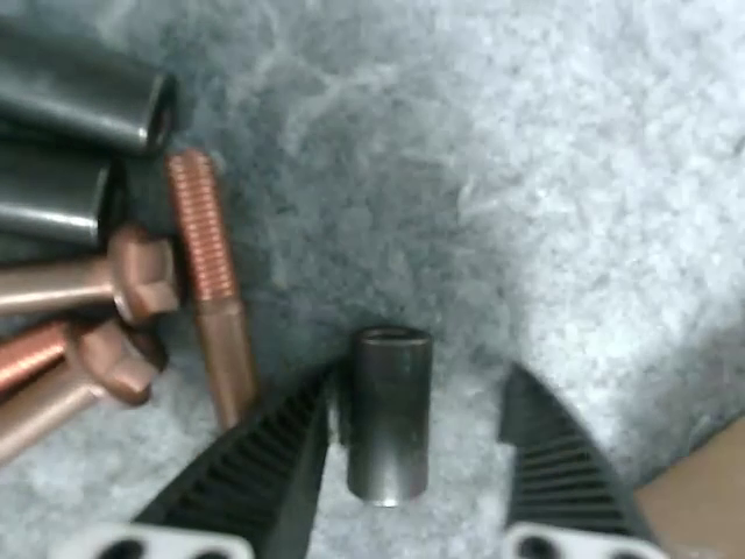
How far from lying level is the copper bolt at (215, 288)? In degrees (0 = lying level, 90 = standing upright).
0 degrees
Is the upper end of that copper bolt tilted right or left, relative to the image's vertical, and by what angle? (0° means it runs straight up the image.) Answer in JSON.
{"direction": "left", "degrees": 12}
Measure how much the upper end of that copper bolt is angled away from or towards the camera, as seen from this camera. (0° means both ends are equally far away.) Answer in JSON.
{"direction": "towards", "degrees": 7}
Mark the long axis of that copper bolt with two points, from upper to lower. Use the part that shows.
(185, 150) and (244, 424)
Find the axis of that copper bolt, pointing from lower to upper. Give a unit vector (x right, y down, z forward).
x=-0.16, y=-0.98, z=-0.15
